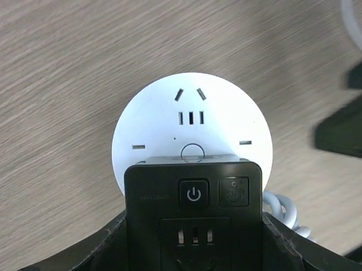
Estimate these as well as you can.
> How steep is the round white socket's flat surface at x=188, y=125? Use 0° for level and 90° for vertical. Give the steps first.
Normal (right, down, forward): [-0.03, -0.03, -1.00]
Up: [0.06, 0.02, -1.00]
Result: 6°
